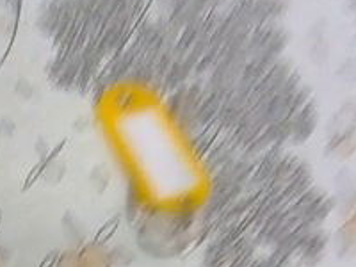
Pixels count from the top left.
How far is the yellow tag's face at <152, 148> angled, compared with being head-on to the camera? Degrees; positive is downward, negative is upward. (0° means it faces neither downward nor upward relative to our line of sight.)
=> -35
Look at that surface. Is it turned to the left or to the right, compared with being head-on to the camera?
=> Right
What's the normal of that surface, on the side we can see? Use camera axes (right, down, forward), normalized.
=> (0.38, -0.55, -0.75)
